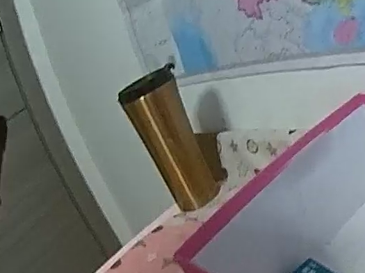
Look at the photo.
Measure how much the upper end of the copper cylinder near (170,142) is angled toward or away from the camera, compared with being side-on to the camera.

18° toward.

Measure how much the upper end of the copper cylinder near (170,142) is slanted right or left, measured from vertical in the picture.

26° left.

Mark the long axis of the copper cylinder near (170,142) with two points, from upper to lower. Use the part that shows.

(141,77) and (203,205)

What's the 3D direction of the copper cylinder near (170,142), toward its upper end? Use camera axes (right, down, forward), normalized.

[-0.44, -0.85, -0.30]

